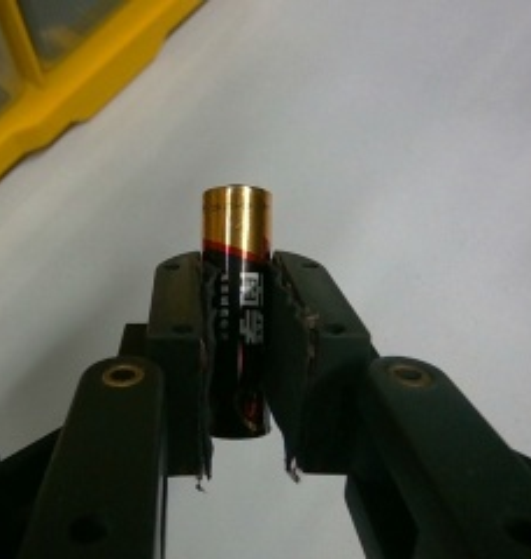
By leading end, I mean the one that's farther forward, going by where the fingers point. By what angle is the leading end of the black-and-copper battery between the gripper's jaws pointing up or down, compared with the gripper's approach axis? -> 73° up
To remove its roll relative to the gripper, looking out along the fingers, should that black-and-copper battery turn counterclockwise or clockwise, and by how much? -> turn it 1° clockwise
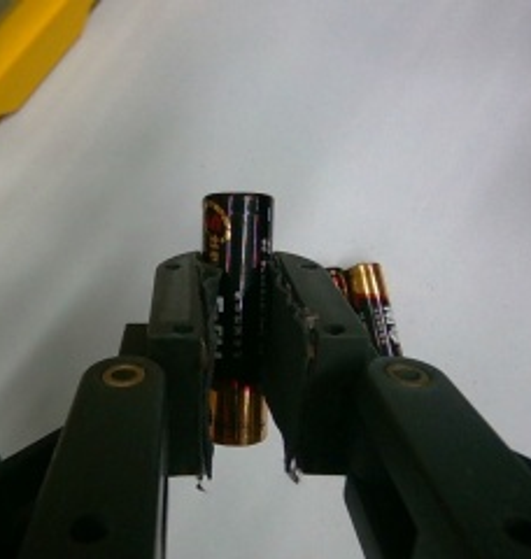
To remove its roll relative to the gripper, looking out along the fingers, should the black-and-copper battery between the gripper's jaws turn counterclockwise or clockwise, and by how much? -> turn it 1° counterclockwise
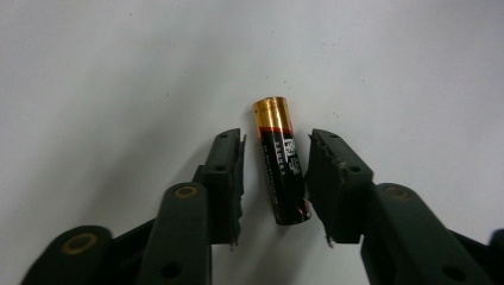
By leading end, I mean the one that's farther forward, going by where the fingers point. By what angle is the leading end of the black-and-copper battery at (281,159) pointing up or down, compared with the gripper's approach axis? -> 65° up
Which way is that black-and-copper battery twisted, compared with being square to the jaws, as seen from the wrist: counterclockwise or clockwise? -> counterclockwise
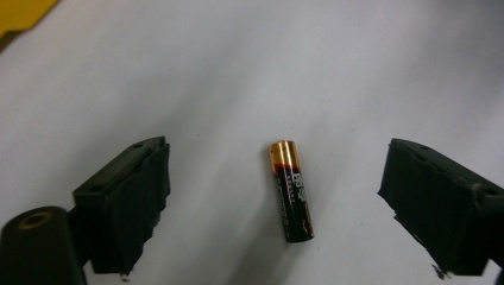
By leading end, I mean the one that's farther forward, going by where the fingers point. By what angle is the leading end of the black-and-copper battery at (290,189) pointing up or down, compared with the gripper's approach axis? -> 59° up
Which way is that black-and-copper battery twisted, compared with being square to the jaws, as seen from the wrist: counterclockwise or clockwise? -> counterclockwise
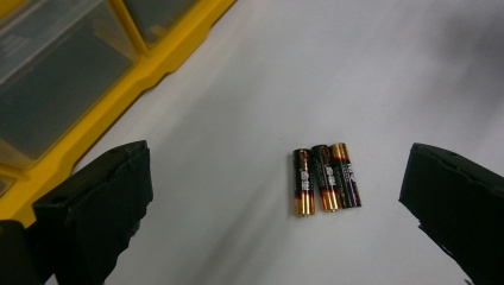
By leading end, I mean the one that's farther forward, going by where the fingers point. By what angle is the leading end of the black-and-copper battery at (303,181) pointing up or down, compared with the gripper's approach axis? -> 54° up
